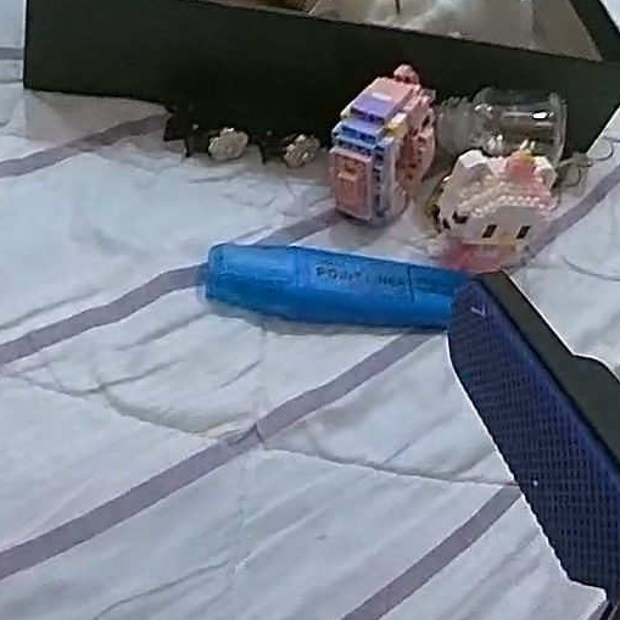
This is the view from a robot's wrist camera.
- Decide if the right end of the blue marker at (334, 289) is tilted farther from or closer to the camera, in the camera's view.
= Farther from the camera.
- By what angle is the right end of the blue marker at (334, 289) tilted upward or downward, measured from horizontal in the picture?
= Downward by 8 degrees.
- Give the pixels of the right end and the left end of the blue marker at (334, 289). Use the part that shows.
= (465, 304) and (202, 270)
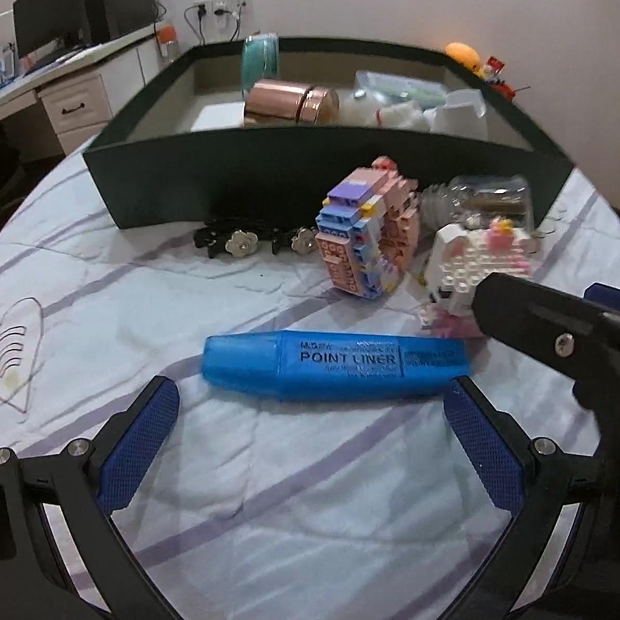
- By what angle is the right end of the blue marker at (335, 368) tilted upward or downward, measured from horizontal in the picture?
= Downward by 1 degree.
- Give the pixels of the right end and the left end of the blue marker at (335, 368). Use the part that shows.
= (468, 366) and (202, 360)
